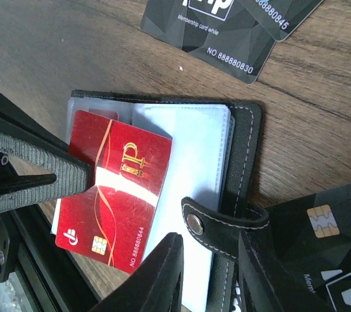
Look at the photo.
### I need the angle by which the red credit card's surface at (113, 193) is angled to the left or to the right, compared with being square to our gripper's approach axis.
left by 9 deg

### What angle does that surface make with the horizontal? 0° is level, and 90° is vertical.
28 deg

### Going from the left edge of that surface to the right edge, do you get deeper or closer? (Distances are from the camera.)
closer

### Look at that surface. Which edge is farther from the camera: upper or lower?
lower

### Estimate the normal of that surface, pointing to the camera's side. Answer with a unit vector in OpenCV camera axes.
[-0.28, 0.19, -0.94]

